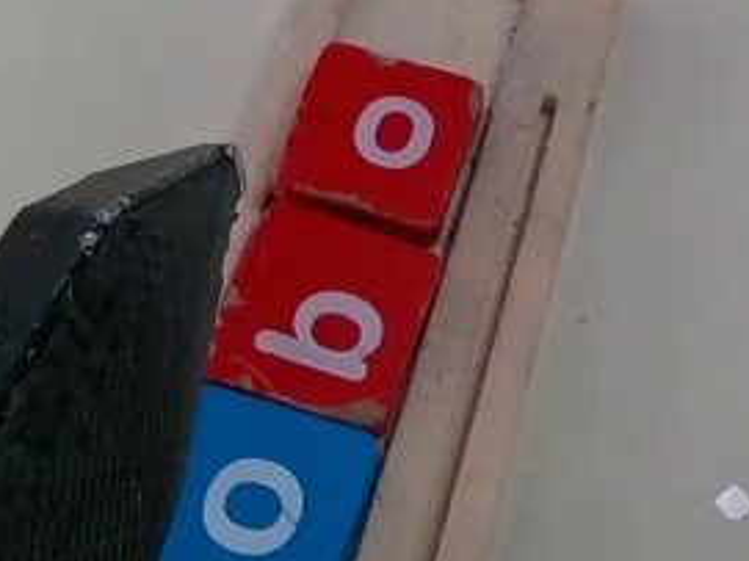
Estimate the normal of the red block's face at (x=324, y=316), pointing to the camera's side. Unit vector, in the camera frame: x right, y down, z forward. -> (-0.03, -0.37, -0.93)
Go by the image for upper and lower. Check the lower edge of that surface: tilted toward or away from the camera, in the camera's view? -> toward
